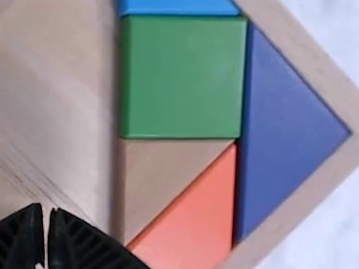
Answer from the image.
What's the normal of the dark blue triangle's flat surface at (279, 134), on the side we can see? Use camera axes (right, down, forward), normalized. [0.35, 0.08, -0.93]
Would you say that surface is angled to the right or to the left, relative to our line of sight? To the right.
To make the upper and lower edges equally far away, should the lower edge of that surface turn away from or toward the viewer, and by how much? Turn it 5 deg toward the viewer.
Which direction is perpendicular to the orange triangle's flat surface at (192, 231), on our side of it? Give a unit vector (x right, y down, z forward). [0.34, 0.09, -0.94]
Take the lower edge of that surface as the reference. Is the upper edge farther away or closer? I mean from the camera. Closer.
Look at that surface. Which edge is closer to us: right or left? The left edge.
